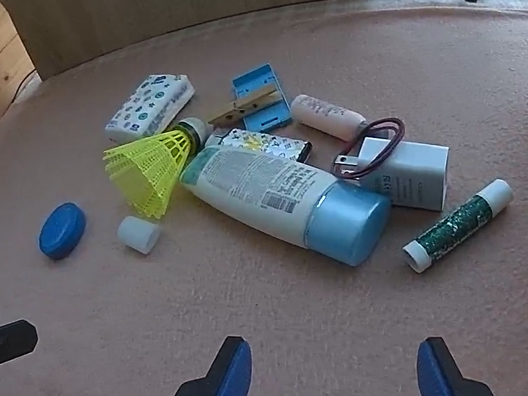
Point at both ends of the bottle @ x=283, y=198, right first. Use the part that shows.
x=379, y=239 and x=188, y=158
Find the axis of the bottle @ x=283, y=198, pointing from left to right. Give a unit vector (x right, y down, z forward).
(0.72, 0.31, -0.62)
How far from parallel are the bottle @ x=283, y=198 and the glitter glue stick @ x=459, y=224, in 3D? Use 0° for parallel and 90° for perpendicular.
66°
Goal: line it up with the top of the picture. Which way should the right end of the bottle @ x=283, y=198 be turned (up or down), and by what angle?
Turn it 23° up
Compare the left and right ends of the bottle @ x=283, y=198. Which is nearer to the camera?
Right
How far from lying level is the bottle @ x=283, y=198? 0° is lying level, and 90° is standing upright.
2°
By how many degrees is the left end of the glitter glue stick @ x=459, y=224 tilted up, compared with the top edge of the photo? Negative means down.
-37
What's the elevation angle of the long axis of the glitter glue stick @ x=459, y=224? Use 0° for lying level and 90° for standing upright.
0°
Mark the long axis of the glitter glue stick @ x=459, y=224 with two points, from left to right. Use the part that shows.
x=408, y=262 and x=509, y=186
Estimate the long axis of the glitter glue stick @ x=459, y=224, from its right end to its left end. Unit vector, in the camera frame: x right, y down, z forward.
(-0.83, 0.55, -0.03)
